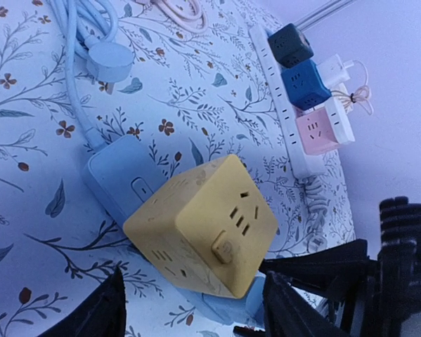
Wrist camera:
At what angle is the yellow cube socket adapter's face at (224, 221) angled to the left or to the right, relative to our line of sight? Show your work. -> Normal (right, down, forward): (0.67, -0.26, -0.70)
Result: right by 46°
